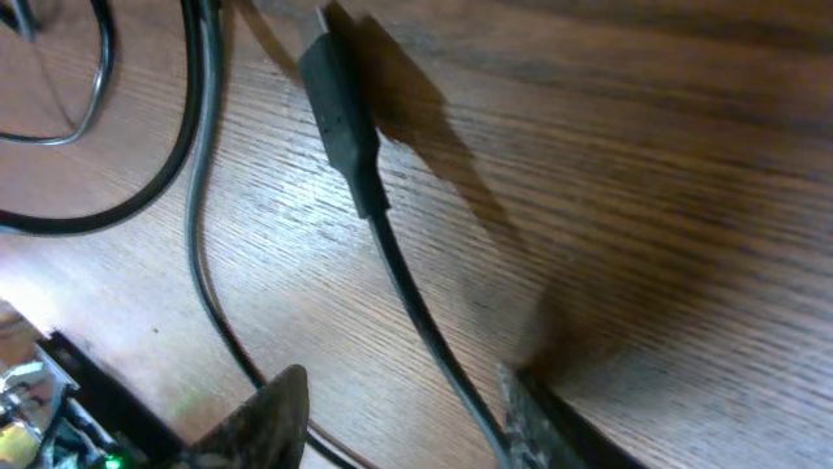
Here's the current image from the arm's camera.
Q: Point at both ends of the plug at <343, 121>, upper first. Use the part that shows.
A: <310, 10> and <372, 217>
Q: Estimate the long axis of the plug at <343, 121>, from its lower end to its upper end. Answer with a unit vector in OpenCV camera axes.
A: x=-0.28, y=-0.95, z=-0.11
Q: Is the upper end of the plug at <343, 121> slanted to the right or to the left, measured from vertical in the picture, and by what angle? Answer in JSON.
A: {"direction": "left", "degrees": 17}
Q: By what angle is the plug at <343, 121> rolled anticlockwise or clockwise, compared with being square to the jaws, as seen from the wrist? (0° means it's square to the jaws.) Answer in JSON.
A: {"direction": "anticlockwise", "degrees": 17}
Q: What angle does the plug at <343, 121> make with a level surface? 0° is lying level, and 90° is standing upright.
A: 10°
